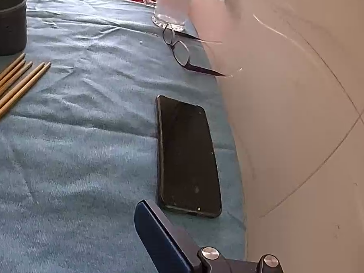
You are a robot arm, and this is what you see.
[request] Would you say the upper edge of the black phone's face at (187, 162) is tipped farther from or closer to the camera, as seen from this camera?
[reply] Farther from the camera.
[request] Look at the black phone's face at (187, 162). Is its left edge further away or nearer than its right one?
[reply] Nearer.
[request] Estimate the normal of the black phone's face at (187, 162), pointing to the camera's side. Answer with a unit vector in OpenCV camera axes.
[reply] x=0.40, y=-0.64, z=-0.65
